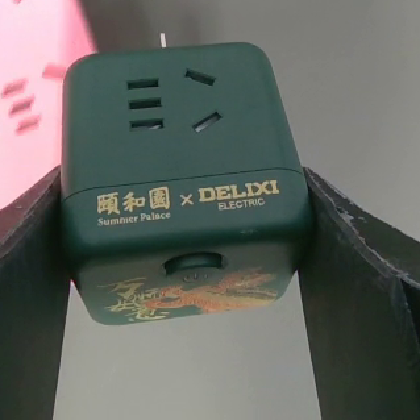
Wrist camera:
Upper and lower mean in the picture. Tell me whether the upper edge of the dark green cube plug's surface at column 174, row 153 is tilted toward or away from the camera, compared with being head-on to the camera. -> Away from the camera
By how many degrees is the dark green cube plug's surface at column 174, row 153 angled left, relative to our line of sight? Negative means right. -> 0
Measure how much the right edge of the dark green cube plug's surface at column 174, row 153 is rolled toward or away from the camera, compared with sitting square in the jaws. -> 2° away from the camera
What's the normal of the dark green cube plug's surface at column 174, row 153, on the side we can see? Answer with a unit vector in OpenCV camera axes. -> [0.05, -0.44, -0.90]
